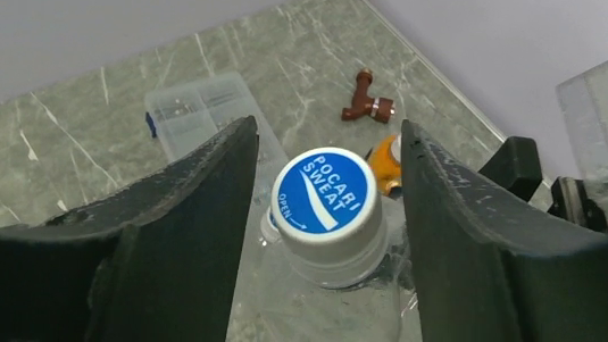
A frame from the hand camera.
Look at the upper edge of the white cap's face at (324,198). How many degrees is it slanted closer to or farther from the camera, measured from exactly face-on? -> farther from the camera by 26°
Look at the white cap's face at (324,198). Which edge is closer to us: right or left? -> the right edge
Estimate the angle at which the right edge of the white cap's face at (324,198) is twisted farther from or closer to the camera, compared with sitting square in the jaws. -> closer to the camera by 6°
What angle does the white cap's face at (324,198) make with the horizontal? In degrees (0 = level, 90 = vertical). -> 24°
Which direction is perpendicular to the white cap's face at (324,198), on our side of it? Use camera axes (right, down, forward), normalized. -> x=-0.18, y=-0.48, z=-0.86
